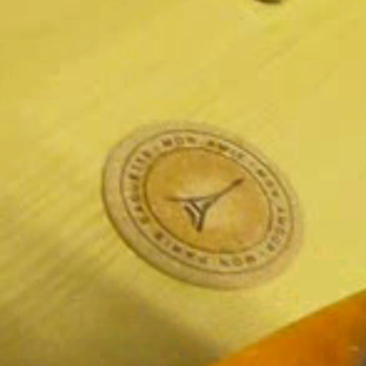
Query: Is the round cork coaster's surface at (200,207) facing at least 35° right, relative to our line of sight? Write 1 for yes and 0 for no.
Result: 0
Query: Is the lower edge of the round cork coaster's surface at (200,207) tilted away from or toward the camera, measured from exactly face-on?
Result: Toward
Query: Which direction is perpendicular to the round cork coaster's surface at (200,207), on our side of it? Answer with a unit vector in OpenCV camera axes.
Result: (0.23, -0.57, -0.79)
